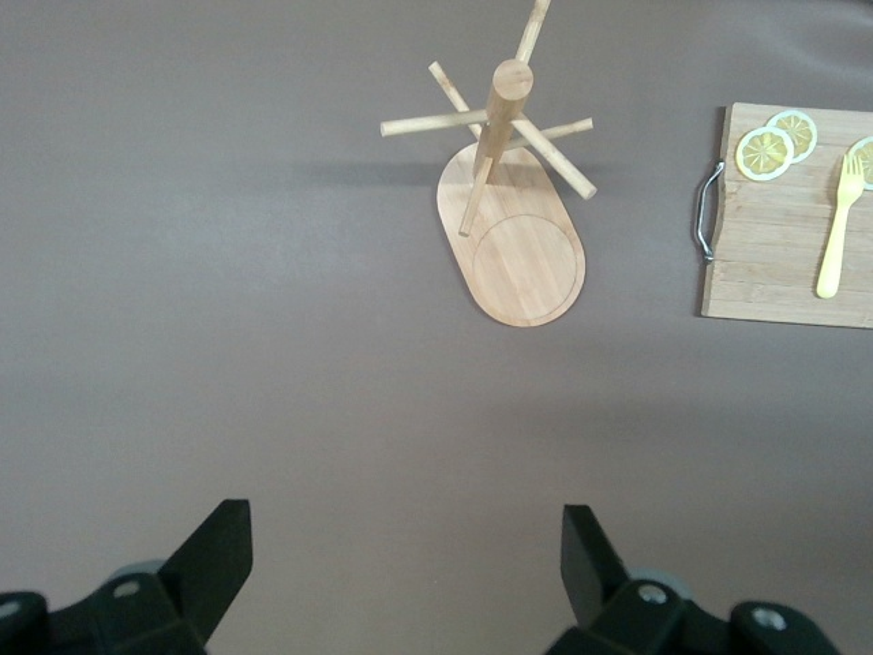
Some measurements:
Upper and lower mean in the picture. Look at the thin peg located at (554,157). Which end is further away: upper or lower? upper
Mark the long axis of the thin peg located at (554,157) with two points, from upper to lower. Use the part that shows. (515,118) and (592,196)
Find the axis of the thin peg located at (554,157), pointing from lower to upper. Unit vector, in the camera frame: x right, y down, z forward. (-0.59, -0.75, 0.28)
